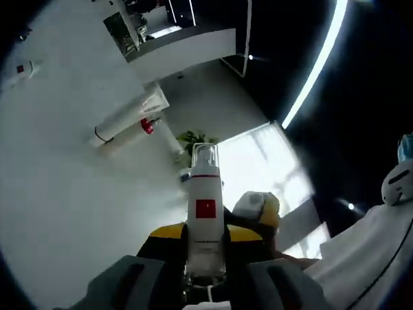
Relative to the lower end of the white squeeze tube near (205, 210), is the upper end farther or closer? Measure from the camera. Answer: Farther.
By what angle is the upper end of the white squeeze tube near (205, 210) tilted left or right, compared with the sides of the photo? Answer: 1° right.
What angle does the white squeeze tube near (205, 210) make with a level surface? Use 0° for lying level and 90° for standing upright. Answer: 21°.
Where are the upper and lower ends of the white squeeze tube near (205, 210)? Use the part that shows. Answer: (207, 143) and (204, 276)
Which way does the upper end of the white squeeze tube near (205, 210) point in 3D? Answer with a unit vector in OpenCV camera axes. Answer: [0.02, -0.78, 0.62]
